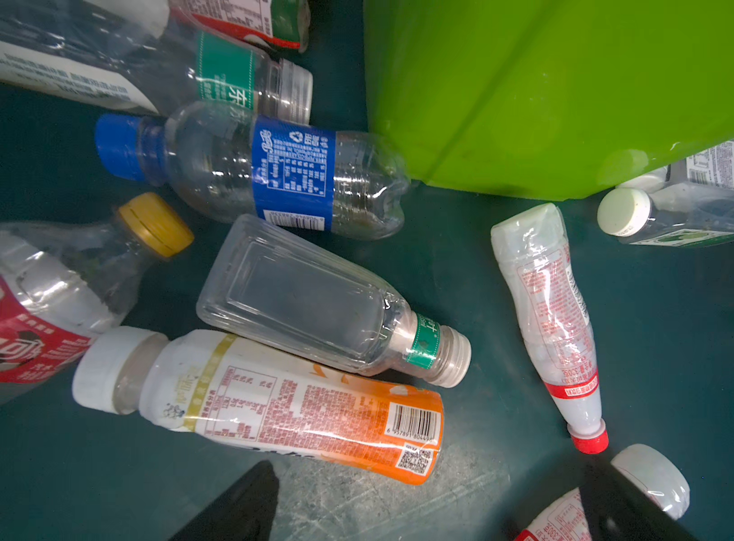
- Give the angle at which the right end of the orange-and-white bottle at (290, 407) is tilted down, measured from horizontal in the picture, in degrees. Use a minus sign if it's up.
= 14
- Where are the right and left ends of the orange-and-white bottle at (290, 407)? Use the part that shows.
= (441, 444) and (83, 357)
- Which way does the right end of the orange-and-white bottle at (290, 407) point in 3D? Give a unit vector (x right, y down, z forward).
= [0.94, 0.35, 0.08]
